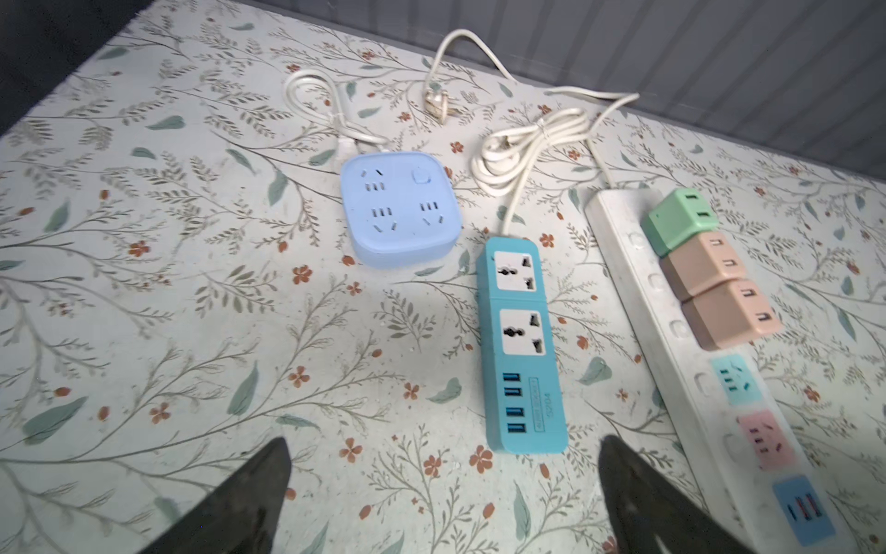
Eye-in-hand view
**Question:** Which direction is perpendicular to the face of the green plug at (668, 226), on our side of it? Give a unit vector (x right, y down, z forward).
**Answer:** (-0.97, 0.11, -0.20)

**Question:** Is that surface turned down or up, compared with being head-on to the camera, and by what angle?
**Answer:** 4° down.

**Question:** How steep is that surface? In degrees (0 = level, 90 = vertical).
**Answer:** 89°.

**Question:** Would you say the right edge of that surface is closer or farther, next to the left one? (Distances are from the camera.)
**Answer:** Closer.

